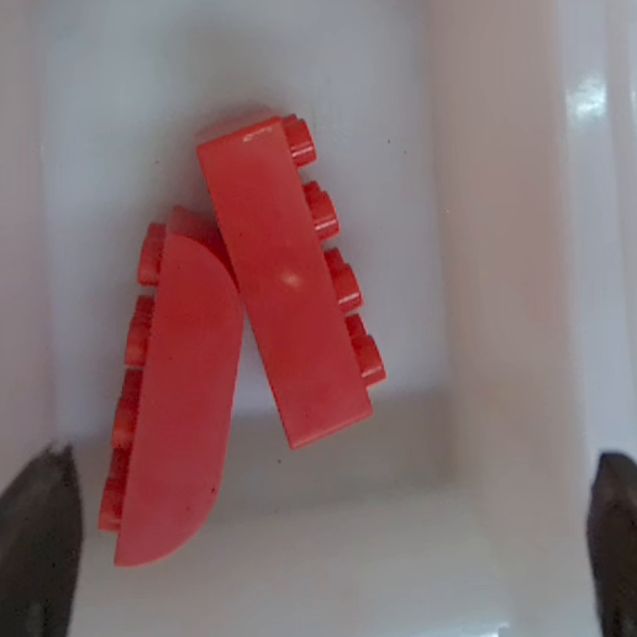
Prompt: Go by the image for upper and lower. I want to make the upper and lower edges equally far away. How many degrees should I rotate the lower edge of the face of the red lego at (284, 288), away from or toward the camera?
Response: turn it toward the camera by 14 degrees

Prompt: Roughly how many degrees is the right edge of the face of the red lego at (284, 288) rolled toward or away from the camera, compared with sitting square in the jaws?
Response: away from the camera by 8 degrees

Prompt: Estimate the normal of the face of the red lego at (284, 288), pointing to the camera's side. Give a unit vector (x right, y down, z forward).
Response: (0.14, 0.28, -0.95)

